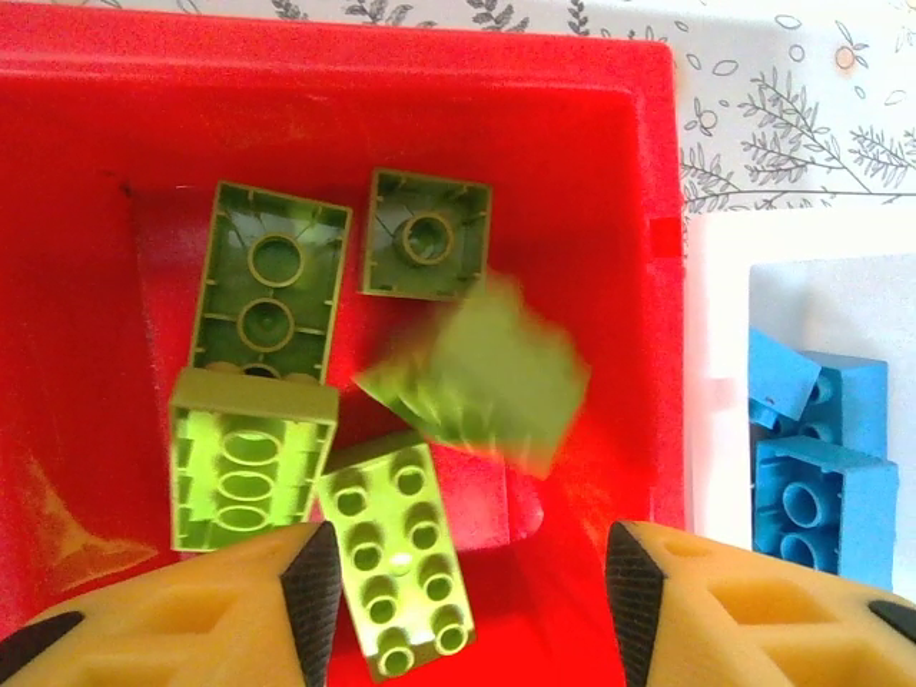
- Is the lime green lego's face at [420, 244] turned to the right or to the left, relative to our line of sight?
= To the right.
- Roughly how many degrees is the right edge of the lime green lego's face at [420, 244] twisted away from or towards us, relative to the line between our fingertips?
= Away from us by 15°.
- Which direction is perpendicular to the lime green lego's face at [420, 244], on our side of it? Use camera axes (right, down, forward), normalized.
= (0.23, 0.19, -0.95)
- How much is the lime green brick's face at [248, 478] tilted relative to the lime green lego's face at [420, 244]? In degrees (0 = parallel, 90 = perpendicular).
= 28°.
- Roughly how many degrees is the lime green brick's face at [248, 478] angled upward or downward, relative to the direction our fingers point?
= Downward by 13°.
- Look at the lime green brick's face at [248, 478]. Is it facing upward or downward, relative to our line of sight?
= Downward.
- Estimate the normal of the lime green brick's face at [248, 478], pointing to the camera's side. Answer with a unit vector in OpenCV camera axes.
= (0.12, 0.62, -0.78)
